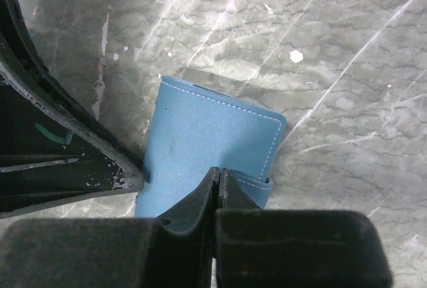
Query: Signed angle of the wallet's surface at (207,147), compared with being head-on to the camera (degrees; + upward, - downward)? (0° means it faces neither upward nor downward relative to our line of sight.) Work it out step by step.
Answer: Normal (right, down, forward): (-0.25, 0.25, -0.93)
Result: -16
